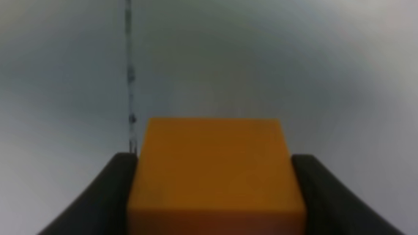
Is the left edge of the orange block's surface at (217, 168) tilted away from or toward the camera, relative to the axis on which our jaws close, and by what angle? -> Toward the camera by 3°.
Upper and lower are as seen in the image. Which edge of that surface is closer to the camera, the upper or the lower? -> The lower edge.
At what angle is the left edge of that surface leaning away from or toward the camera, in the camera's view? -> Toward the camera by 5°.
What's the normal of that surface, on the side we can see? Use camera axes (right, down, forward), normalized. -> [0.05, -0.85, -0.53]
